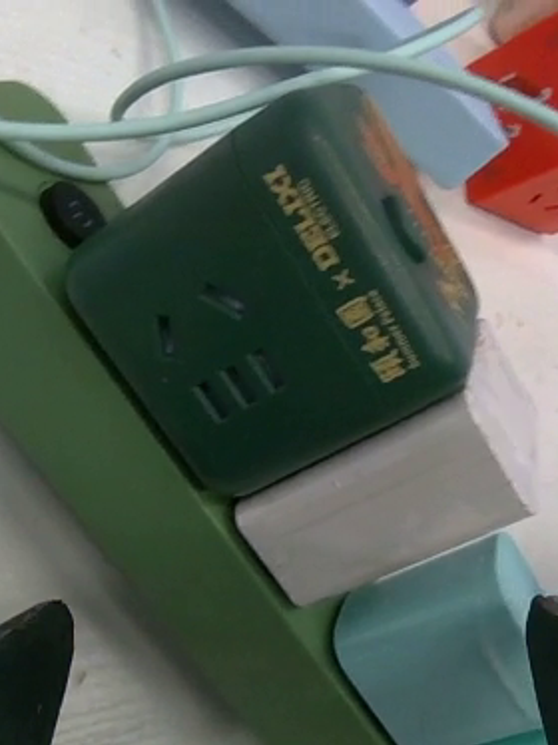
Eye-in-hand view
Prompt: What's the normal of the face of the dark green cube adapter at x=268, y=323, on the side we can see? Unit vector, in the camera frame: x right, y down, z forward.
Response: [-0.27, 0.32, -0.91]

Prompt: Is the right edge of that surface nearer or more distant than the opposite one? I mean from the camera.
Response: nearer

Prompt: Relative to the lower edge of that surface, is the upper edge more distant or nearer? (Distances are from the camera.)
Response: nearer

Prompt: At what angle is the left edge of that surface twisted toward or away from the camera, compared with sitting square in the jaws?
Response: away by 12 deg

